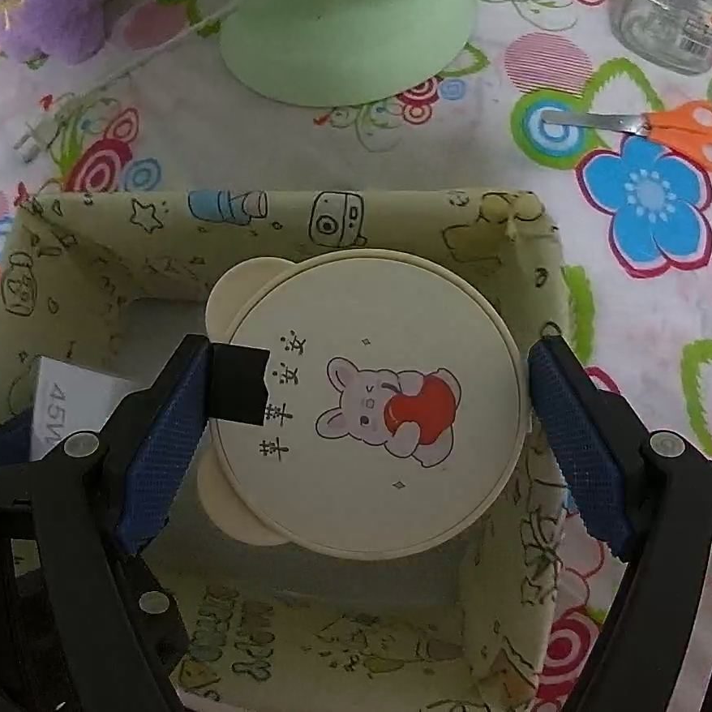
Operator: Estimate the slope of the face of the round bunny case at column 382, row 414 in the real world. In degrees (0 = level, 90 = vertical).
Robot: 9°
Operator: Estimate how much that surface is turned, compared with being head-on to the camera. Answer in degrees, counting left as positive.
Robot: -4
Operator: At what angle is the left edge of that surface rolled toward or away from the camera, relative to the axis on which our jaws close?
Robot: 3° toward
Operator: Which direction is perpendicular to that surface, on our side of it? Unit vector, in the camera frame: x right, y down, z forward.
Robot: x=0.02, y=-0.09, z=-1.00
